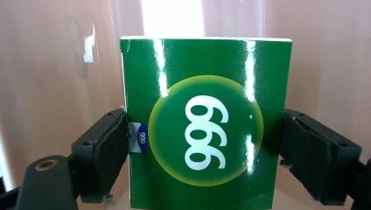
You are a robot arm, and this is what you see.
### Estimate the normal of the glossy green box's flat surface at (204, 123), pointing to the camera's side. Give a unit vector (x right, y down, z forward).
(-0.04, 0.18, -0.98)

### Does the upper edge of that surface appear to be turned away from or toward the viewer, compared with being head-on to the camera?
Toward the viewer.

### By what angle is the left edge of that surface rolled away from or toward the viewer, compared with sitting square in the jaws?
Away from the viewer by 3 degrees.

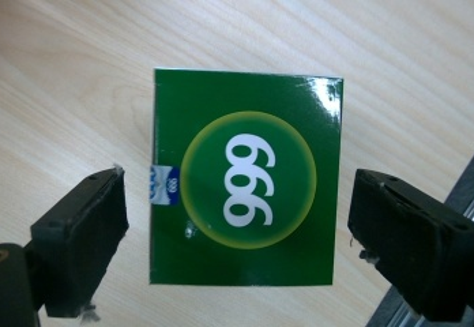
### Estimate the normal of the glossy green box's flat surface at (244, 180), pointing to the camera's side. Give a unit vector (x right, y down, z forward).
(0.13, 0.04, -0.99)

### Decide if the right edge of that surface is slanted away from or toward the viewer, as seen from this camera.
Away from the viewer.

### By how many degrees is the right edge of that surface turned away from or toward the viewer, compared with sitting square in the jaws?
Away from the viewer by 2 degrees.

